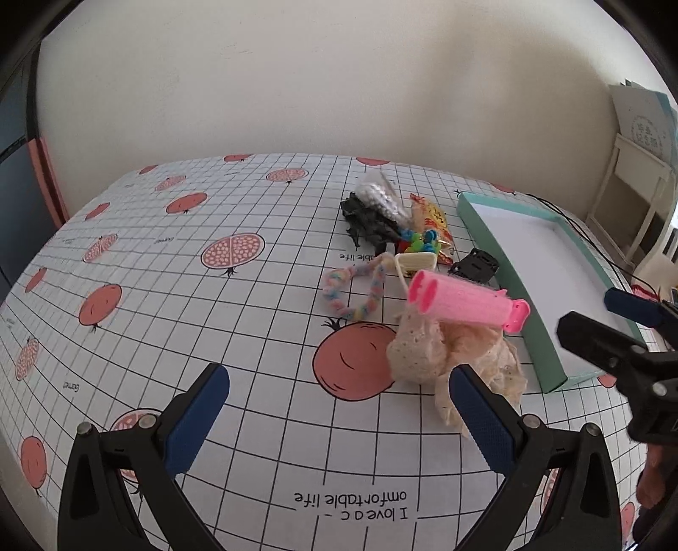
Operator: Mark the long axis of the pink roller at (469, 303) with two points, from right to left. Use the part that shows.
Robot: (527, 319) and (409, 288)
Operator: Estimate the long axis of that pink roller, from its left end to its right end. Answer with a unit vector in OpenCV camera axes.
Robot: [0.91, 0.21, 0.35]
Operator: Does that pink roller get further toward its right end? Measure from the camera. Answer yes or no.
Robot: yes
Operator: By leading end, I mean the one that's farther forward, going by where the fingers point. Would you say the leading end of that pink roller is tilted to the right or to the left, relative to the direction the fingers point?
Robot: right
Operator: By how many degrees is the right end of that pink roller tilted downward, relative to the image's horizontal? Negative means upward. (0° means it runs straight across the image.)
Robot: 15
